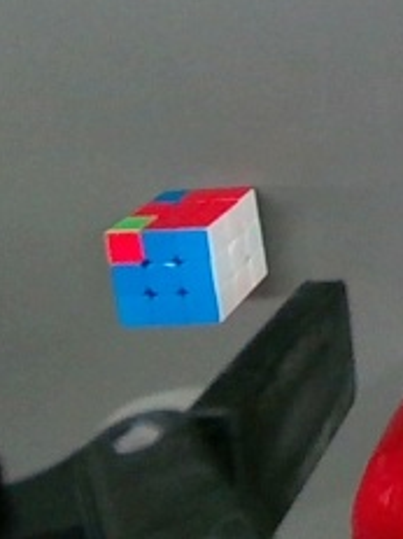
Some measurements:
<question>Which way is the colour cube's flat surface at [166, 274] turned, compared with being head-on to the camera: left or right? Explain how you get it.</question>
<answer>Normal (right, down, forward): [-0.43, 0.41, -0.80]
Result: left</answer>
